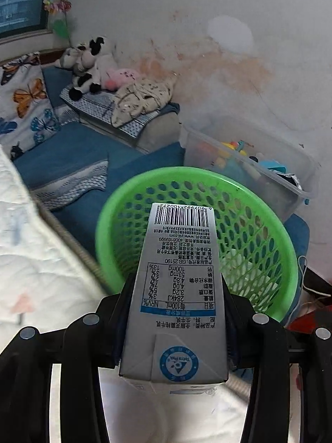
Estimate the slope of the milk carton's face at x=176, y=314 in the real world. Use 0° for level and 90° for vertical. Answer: 14 degrees
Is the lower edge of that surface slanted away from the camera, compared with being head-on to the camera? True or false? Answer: false
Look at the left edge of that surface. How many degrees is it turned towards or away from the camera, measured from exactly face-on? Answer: 0 degrees
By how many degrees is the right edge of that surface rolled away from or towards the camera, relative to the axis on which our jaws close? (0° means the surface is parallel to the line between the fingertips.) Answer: 1 degree towards the camera
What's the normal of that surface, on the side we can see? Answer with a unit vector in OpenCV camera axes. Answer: (-0.03, -0.78, -0.63)
